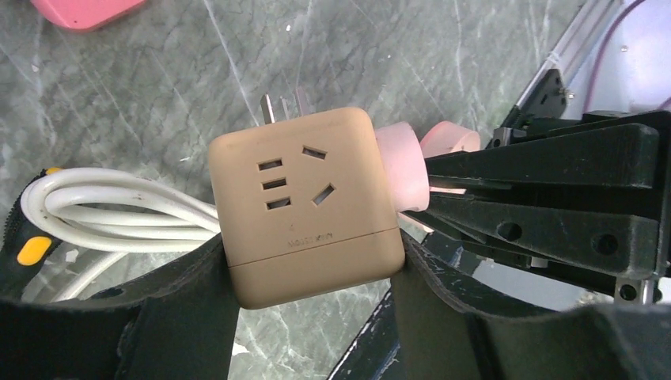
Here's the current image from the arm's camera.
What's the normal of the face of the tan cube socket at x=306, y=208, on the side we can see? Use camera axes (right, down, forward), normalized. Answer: (0.05, -0.10, -0.99)
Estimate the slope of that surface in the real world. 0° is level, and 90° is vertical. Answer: 36°
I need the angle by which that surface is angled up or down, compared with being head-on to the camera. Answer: Up by 3°
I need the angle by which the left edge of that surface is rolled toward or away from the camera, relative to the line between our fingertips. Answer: Toward the camera by 3°
